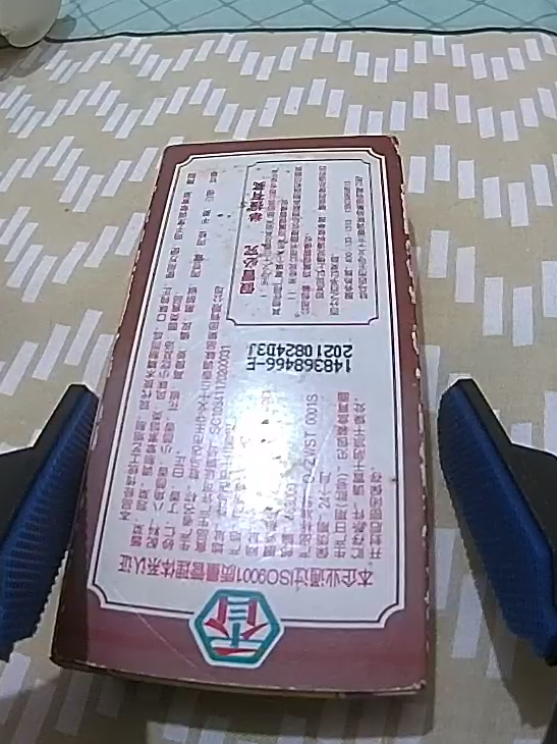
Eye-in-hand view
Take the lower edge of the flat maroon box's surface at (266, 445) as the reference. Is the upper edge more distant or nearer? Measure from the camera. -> More distant.
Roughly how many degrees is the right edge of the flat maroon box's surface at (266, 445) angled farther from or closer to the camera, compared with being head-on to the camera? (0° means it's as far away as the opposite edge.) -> 8 degrees closer.
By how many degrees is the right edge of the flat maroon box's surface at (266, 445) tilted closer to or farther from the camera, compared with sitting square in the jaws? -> 8 degrees closer.
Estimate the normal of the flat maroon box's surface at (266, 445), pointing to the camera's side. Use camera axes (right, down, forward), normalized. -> [-0.12, -0.50, -0.86]
